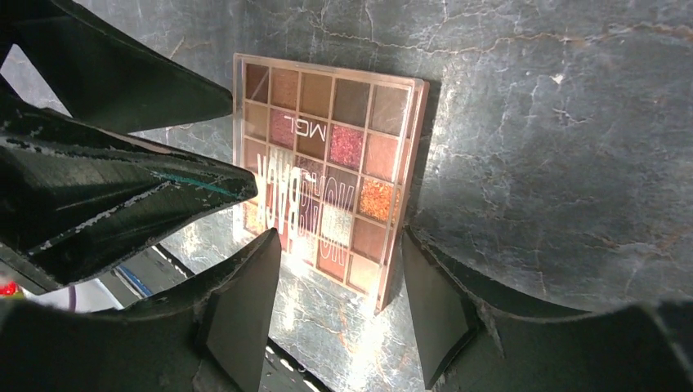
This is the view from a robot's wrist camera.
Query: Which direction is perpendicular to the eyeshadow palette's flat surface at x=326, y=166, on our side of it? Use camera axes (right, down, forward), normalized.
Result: (-0.57, 0.23, -0.79)
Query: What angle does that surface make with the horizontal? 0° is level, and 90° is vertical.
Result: 1°
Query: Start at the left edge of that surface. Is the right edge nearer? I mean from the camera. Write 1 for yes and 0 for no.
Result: 1
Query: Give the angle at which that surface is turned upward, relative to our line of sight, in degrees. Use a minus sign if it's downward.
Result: -12
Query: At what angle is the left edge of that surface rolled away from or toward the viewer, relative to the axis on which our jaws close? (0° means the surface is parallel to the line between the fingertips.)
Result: away from the viewer by 35°
